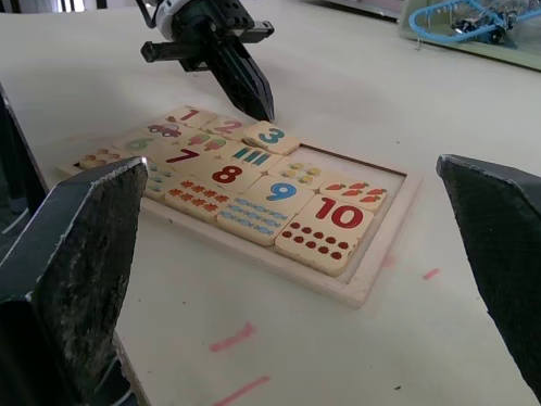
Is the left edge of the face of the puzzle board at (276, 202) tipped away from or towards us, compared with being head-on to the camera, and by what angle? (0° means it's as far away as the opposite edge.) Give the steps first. Normal (right, down, forward): (0.06, -0.81, -0.58)
Result: 7 degrees towards us
